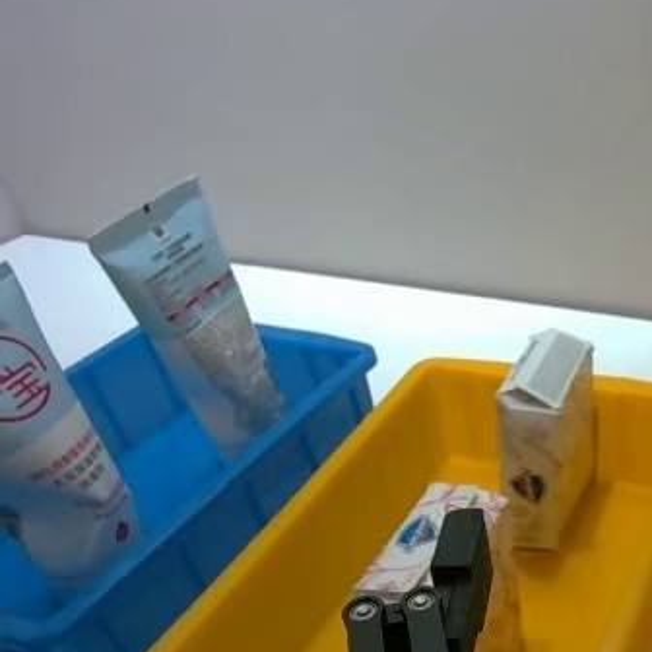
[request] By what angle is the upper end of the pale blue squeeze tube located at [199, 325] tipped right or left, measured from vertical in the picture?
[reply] 26 deg left
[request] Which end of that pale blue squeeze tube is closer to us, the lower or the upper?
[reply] upper
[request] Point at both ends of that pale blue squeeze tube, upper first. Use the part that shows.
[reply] [134, 192] and [257, 446]
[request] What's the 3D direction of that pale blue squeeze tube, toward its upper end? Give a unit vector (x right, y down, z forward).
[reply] x=-0.30, y=-0.89, z=-0.35
